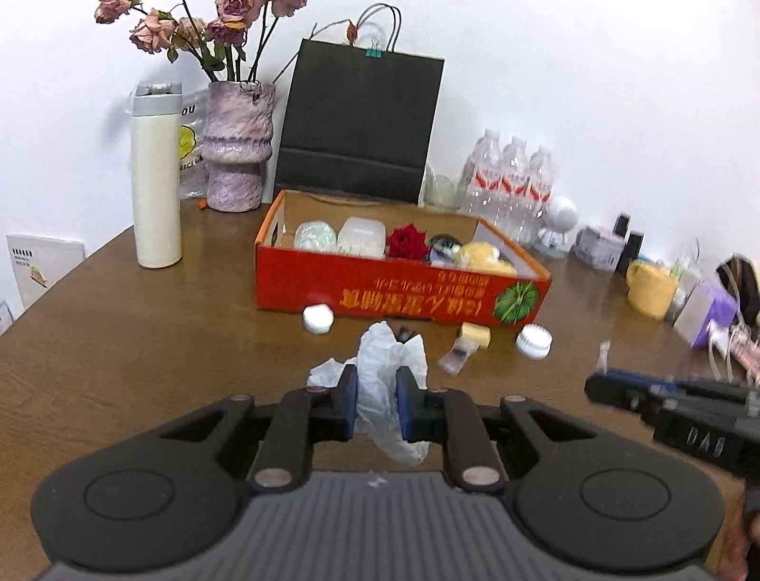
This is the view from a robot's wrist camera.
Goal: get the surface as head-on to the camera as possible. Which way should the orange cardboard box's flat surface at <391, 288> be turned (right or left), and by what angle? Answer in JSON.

{"turn": "left", "degrees": 10}

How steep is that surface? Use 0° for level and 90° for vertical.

88°

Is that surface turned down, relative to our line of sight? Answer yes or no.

yes

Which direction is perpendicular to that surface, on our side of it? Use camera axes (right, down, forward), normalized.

(0.12, 0.53, -0.84)

